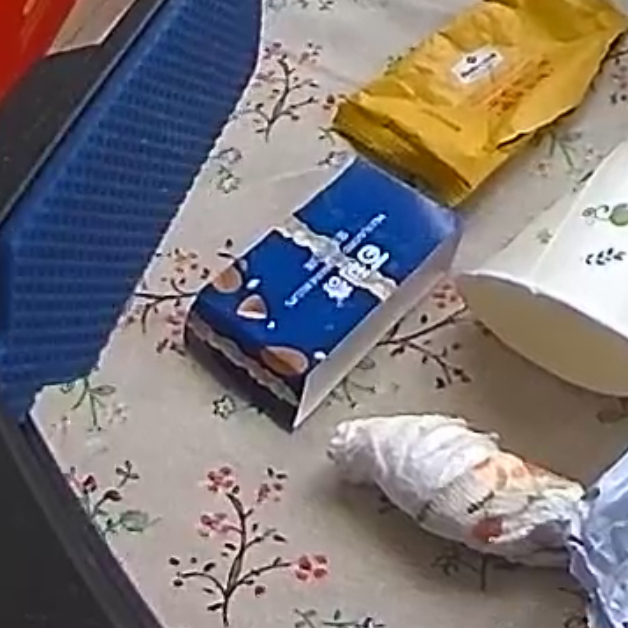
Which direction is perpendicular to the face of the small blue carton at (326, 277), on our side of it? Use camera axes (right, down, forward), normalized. (-0.19, -0.52, -0.83)
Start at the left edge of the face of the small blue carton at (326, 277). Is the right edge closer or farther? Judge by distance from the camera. Closer.
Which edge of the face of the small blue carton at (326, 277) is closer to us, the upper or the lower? Lower.
